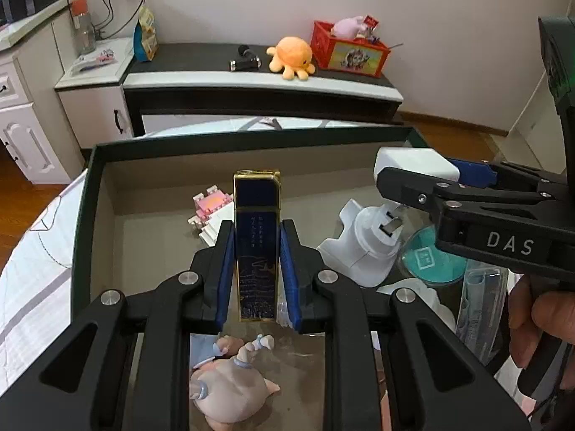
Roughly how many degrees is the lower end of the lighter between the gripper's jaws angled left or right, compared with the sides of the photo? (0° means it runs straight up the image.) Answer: 1° right
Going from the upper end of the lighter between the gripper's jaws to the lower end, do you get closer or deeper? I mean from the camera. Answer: deeper
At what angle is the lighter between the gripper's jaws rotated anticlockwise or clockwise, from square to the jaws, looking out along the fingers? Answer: 2° anticlockwise
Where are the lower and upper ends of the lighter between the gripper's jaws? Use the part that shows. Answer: 258,320 and 254,170
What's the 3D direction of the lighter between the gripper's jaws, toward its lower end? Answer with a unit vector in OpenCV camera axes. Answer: (0.00, 0.96, 0.29)
